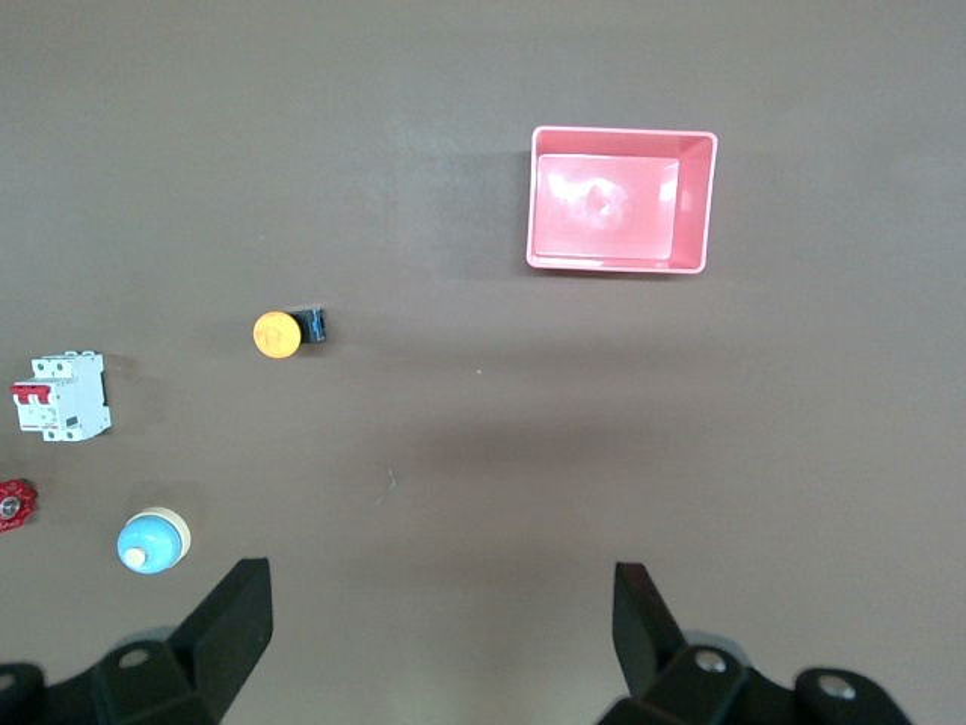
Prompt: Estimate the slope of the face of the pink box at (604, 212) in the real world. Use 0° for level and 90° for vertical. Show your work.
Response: Normal (right, down, forward): [-0.02, 0.19, -0.98]
Up: [-0.03, 0.19, -0.98]
Result: 0 degrees.

